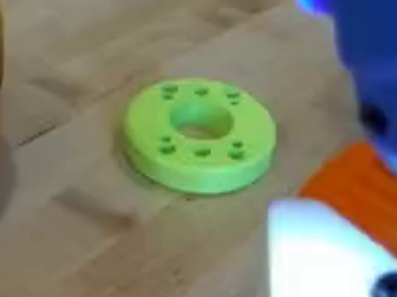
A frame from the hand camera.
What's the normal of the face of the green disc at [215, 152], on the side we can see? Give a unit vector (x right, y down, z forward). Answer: [0.07, -0.75, -0.65]
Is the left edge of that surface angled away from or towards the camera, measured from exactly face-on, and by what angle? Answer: towards by 7°
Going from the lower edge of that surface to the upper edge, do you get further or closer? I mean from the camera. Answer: further
